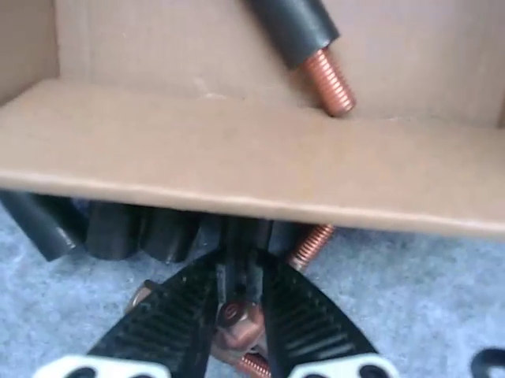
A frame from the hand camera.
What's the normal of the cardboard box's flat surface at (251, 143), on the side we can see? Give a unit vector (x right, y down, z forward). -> (0.07, -0.80, -0.59)
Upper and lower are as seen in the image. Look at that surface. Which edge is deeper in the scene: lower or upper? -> the upper edge
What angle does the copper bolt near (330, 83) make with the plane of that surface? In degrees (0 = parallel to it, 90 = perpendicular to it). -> 52 deg
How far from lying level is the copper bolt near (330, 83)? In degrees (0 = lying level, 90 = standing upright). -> 9 deg
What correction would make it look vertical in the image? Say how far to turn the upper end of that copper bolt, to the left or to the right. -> turn it 27 deg to the right
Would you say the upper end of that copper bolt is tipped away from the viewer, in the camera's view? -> no
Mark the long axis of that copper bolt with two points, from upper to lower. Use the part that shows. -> (314, 53) and (345, 113)
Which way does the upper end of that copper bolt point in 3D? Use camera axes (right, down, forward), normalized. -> (-0.54, -0.76, -0.37)
